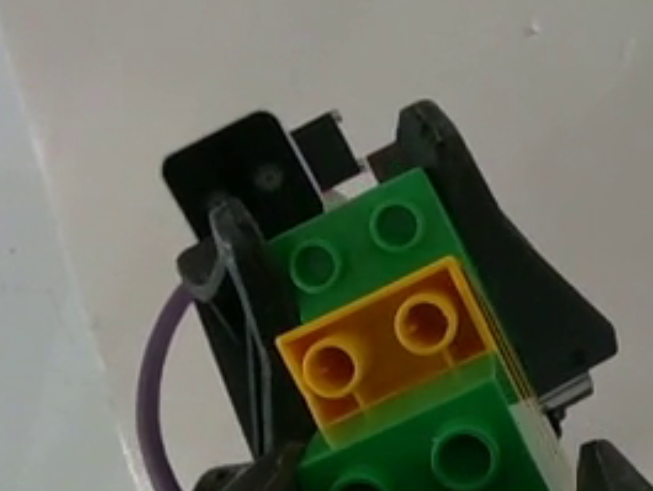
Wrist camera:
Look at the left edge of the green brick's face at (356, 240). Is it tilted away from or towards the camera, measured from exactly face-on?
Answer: Away from the camera
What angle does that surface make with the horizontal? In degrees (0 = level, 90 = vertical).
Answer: 84 degrees
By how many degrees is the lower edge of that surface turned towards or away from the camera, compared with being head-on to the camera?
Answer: 14 degrees towards the camera
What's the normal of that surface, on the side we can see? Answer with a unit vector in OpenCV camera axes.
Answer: [-0.22, -0.24, -0.95]
